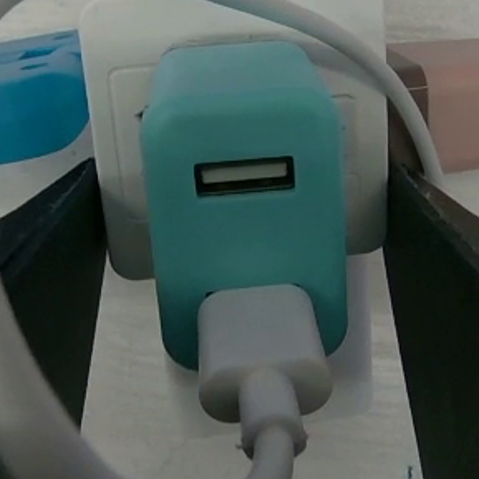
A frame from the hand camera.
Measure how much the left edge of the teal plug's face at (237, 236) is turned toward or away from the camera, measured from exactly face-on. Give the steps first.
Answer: Normal (right, down, forward): (0.06, 0.41, -0.91)
Result: toward by 3°
